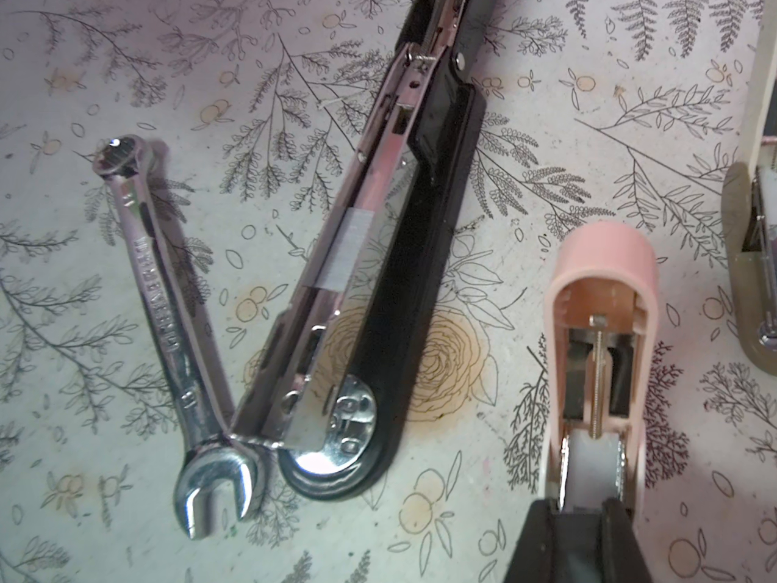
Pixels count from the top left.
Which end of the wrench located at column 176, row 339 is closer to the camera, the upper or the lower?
the lower end
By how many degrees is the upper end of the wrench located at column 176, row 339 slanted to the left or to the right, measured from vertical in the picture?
to the left by 18 degrees
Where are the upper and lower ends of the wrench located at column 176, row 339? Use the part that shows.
column 111, row 135 and column 235, row 523
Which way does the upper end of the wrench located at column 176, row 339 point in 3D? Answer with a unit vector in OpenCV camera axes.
[-0.39, -0.77, 0.51]
